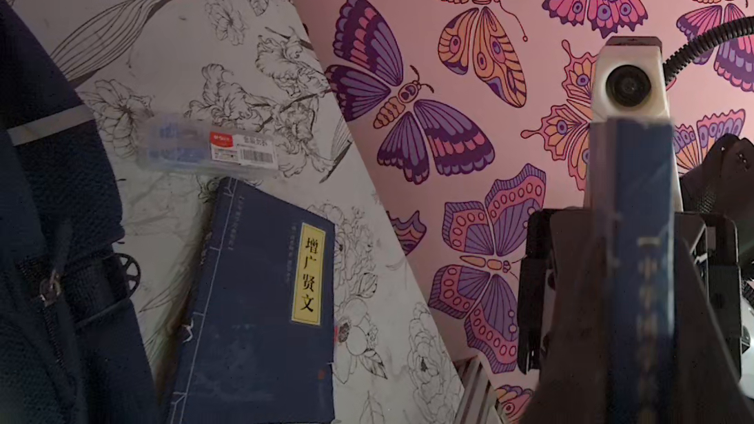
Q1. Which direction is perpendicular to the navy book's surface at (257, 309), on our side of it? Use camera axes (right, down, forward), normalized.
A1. [0.74, -0.43, -0.51]

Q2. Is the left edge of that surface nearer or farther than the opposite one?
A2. Nearer

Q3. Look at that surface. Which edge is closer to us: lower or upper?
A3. Lower

